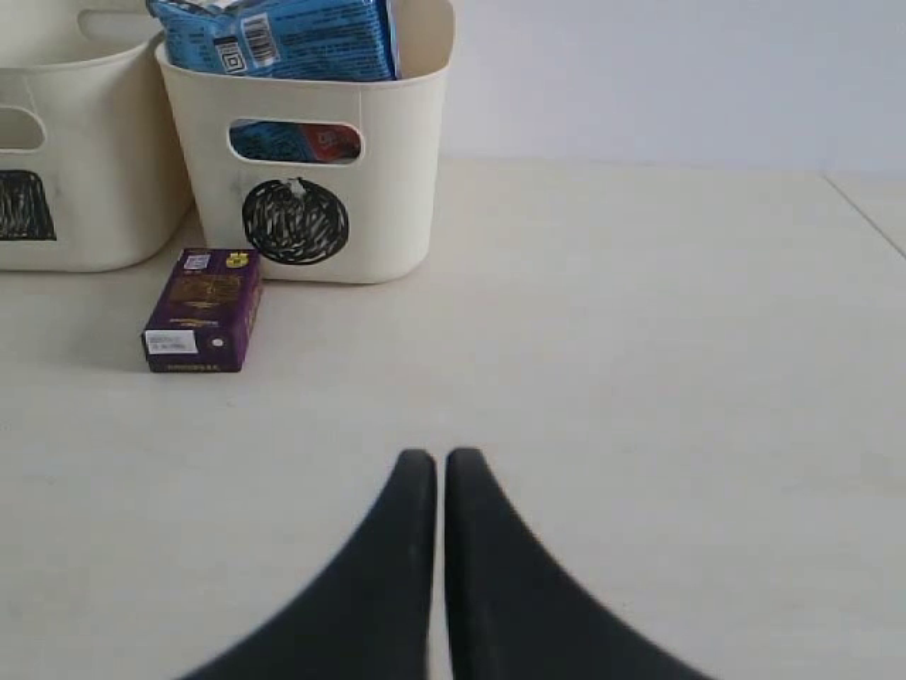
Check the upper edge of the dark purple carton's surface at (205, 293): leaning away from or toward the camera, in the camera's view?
away
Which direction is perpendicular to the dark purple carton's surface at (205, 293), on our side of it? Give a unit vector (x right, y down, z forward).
[0.05, -0.78, -0.63]
